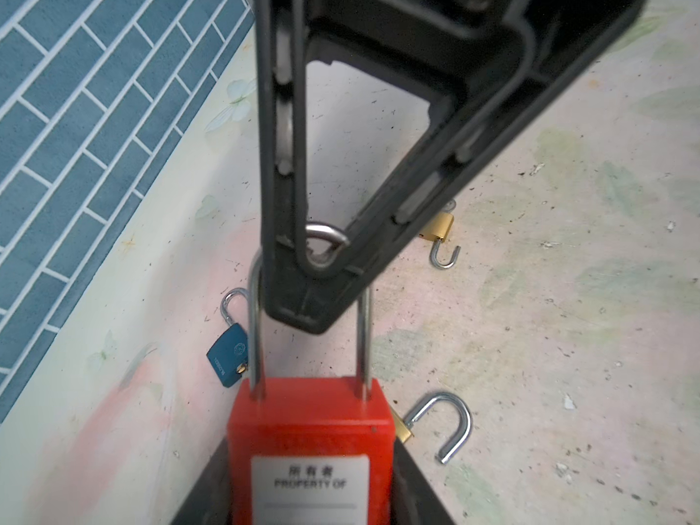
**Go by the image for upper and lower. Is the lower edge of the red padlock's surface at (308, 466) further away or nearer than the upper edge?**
further away

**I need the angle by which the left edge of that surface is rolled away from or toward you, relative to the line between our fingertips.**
0°

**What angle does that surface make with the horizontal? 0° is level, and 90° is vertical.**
44°

